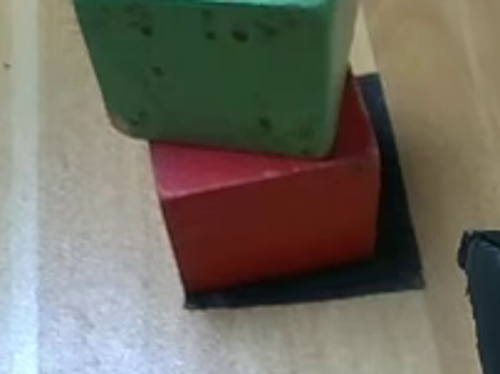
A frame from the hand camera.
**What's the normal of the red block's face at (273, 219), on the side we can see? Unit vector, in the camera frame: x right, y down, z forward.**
x=0.21, y=0.81, z=-0.54

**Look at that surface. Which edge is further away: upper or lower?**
lower

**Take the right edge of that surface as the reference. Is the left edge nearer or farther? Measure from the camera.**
nearer

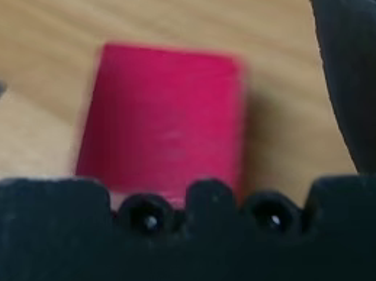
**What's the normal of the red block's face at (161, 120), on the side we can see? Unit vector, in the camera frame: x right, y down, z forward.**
x=-0.09, y=-0.31, z=-0.95

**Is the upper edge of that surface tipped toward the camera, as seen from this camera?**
no

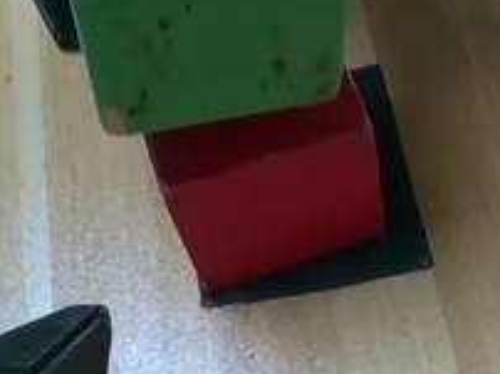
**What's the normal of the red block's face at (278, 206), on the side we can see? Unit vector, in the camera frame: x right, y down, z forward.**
x=0.26, y=0.77, z=-0.59

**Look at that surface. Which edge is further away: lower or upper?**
lower

